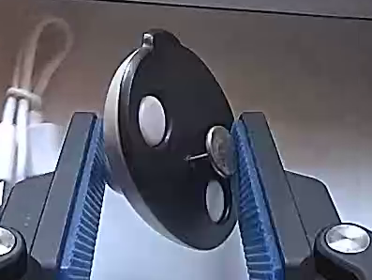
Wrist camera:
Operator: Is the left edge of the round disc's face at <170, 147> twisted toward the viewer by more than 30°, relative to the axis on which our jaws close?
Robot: yes
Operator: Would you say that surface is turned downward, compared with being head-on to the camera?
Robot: no
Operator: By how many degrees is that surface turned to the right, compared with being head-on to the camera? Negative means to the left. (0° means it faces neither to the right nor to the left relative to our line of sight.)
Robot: 46
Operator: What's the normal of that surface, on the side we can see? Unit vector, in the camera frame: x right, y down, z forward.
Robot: (0.72, -0.16, -0.67)
